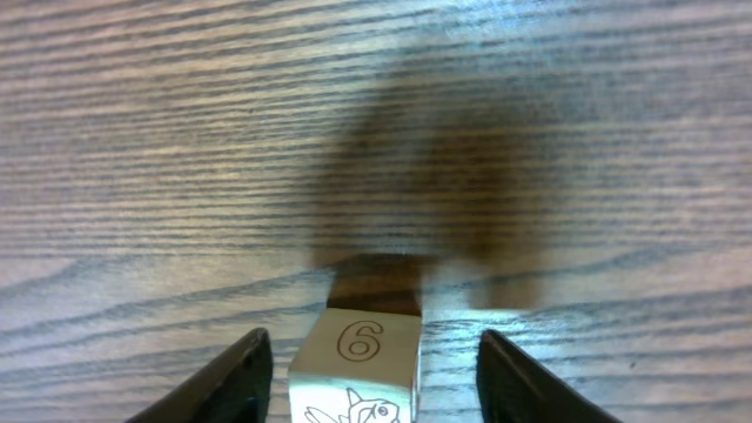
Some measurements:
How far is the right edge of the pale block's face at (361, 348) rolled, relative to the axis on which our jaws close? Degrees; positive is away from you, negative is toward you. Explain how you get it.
Normal (right, down, forward): x=-0.01, y=-0.95, z=-0.32
Line between the fingertips: x=1.00, y=0.01, z=0.00
Result: -1
